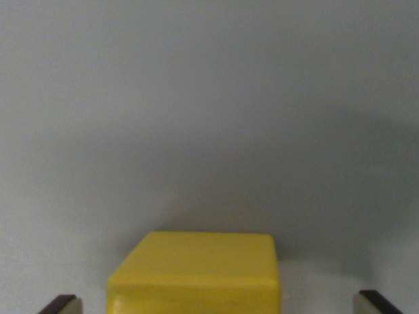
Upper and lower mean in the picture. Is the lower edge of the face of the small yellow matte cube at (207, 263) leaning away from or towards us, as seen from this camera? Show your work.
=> Normal (right, down, forward): (0.01, -0.99, -0.12)
Result: towards us
